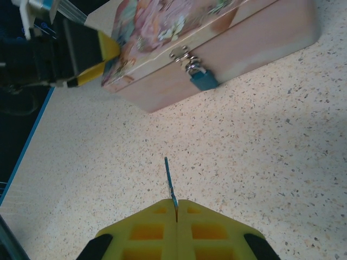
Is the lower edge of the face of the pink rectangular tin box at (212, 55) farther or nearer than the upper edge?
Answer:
farther
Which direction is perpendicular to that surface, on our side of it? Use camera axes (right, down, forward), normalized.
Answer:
(0.02, 0.90, -0.43)
